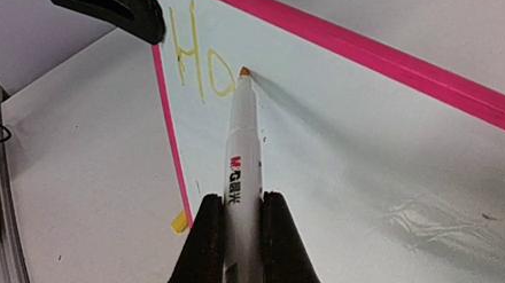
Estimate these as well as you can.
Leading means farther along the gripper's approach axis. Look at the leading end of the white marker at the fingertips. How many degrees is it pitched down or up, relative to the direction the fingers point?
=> Down by 5 deg.
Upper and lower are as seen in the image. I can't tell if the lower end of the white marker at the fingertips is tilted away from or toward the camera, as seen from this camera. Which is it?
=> Toward the camera.
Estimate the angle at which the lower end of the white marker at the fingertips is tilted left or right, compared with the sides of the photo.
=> 0 deg.
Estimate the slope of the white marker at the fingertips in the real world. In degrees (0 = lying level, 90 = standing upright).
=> 19 deg.
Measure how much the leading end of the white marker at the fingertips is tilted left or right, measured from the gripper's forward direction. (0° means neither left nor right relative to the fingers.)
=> 0 deg.
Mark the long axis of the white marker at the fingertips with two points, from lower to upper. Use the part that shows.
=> (241, 282) and (243, 68)
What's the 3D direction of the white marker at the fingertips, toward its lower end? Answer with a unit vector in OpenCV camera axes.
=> x=0.02, y=0.64, z=-0.76
